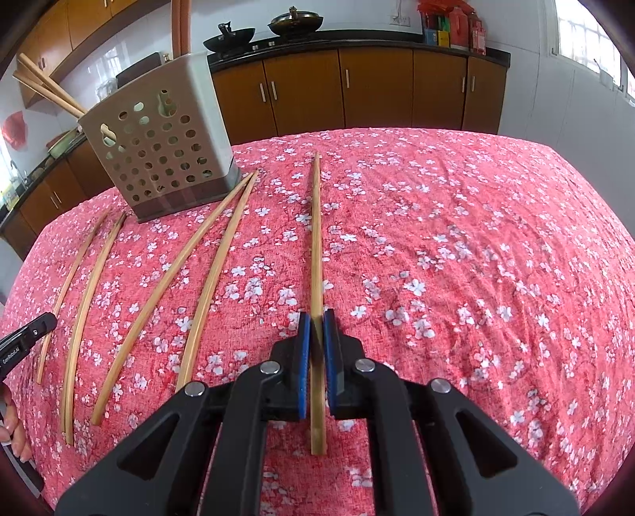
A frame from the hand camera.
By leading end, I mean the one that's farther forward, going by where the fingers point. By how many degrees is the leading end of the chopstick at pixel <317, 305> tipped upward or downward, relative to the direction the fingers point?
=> Up by 35 degrees.
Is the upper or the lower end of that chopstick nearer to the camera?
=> Lower.
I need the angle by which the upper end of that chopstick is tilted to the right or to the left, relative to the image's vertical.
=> 0 degrees.
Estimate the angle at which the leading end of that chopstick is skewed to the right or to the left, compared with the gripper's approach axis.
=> 0 degrees.
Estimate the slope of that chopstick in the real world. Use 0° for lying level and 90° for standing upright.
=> 0 degrees.
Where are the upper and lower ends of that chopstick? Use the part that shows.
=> <316, 152> and <317, 455>
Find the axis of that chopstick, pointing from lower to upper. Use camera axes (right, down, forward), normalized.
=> x=-0.01, y=-0.76, z=0.65
